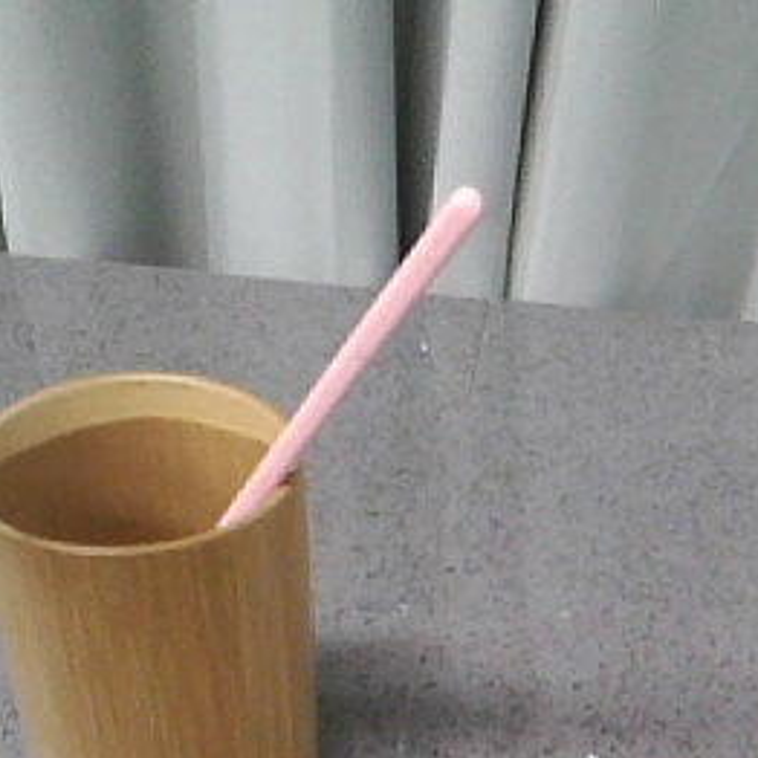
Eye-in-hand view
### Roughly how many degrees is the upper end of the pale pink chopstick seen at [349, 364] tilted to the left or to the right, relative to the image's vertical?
36 degrees right

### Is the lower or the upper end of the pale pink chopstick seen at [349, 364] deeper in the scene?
lower

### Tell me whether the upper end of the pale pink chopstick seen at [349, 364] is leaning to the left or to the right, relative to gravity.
right

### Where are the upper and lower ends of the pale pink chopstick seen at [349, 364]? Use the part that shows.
[475, 191] and [225, 531]

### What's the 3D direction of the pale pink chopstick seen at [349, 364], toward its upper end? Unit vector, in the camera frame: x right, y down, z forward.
x=0.52, y=-0.66, z=-0.54

